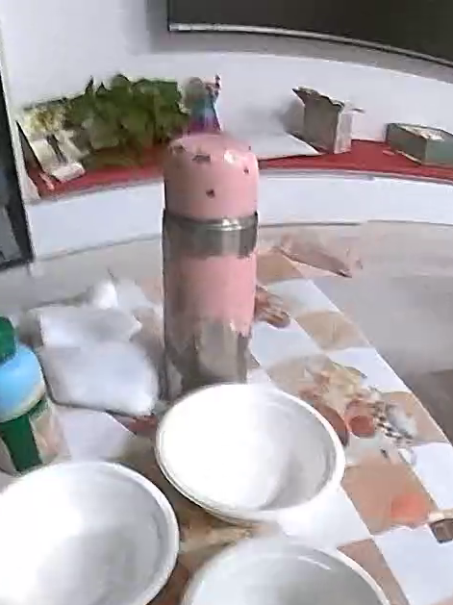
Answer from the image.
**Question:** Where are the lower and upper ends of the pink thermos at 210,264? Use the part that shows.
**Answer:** 205,399 and 213,132

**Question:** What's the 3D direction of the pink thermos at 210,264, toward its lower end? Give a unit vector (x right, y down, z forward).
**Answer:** [-0.06, 0.86, 0.51]

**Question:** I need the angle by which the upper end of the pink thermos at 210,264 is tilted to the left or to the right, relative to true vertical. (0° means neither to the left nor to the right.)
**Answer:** left by 1 degree

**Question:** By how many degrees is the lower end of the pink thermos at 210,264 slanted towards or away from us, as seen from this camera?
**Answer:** away by 29 degrees

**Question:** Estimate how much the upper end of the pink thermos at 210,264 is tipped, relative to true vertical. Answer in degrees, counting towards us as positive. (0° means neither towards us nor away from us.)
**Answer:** -1

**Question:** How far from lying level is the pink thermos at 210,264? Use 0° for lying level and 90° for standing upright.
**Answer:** 88 degrees

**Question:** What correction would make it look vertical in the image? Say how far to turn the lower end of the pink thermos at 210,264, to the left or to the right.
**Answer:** turn it right by 2 degrees

